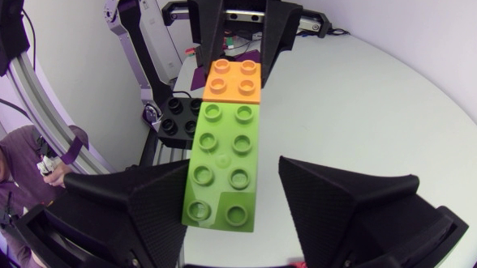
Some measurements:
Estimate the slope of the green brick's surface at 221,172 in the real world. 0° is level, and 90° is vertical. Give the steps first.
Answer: Normal (right, down, forward): x=-0.06, y=-0.32, z=-0.95
Up: x=-0.28, y=-0.68, z=-0.68
Result: 29°
